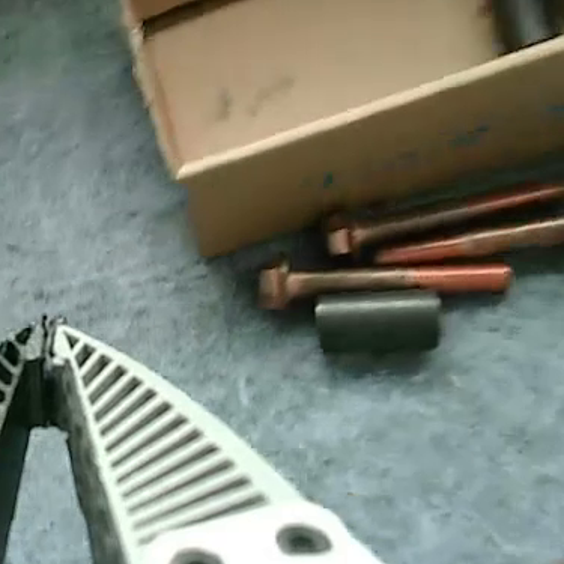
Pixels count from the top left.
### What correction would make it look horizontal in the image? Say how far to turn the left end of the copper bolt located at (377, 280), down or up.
Turn it 2 deg up

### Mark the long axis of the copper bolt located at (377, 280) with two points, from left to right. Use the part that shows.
(258, 285) and (512, 275)

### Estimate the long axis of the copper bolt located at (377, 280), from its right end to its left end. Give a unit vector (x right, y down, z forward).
[-1.00, 0.05, -0.03]

